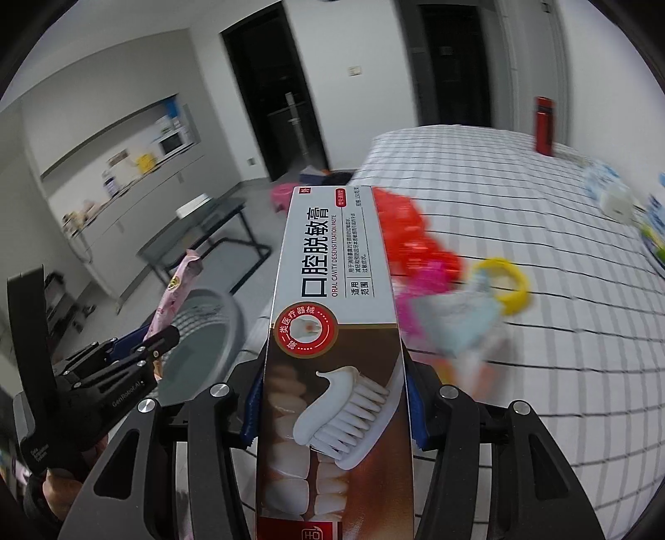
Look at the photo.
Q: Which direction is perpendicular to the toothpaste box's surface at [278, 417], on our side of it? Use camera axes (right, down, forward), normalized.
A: [0.01, -0.59, -0.81]
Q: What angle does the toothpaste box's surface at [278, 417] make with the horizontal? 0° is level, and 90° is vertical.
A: 18 degrees
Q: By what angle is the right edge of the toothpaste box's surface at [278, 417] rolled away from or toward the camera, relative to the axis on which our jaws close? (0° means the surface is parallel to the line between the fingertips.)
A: 1 degree away from the camera
